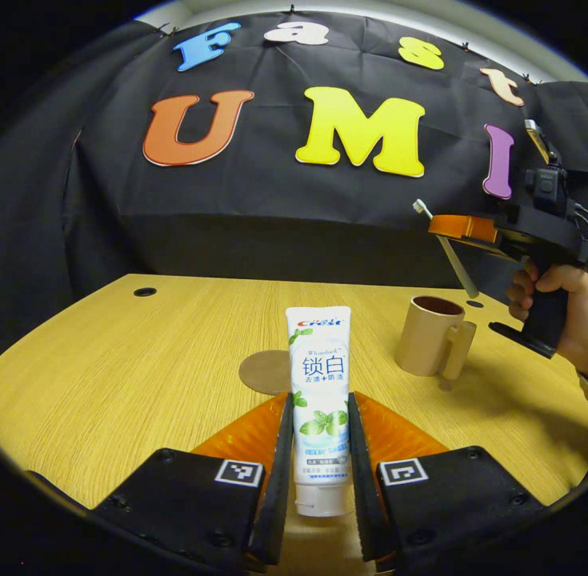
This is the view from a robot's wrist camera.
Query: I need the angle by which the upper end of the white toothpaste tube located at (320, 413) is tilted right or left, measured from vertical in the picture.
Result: 2° left
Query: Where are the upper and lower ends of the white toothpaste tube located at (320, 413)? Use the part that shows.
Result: (317, 307) and (325, 516)
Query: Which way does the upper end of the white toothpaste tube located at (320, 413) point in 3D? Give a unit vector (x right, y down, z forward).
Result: [0.02, -0.90, 0.43]
